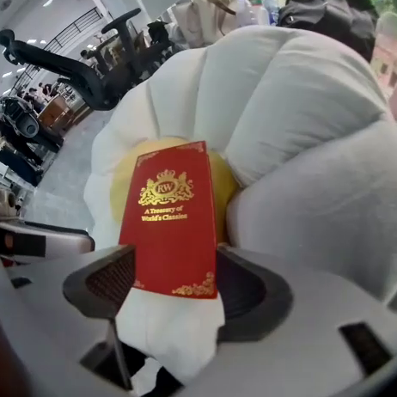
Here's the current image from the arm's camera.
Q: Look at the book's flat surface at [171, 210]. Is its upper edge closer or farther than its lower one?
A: farther
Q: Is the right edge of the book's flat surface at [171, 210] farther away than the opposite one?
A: nope
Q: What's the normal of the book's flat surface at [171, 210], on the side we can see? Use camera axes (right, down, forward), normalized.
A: [-0.19, -0.38, -0.90]
